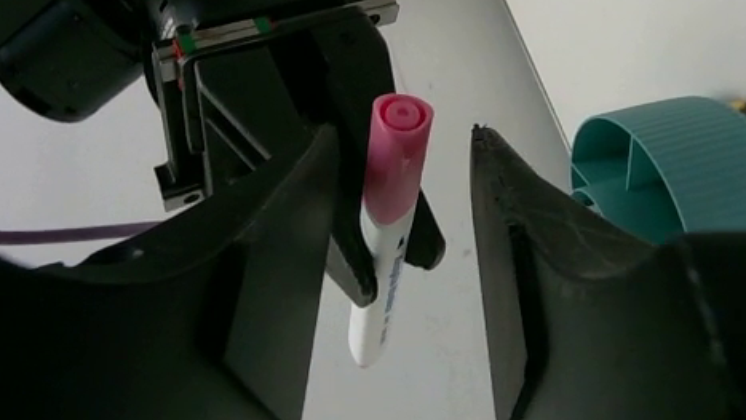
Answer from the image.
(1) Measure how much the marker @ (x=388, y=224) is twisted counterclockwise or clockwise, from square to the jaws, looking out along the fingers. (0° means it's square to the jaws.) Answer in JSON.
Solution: {"direction": "CW", "degrees": 6}
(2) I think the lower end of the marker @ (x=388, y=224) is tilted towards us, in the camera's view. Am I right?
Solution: no
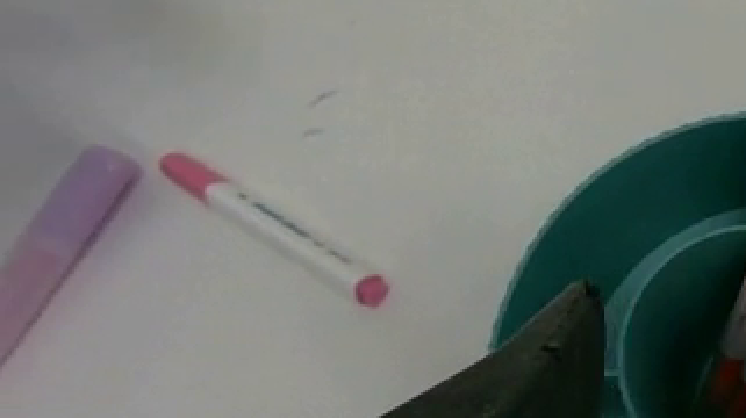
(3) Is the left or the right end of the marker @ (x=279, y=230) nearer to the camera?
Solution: the right end
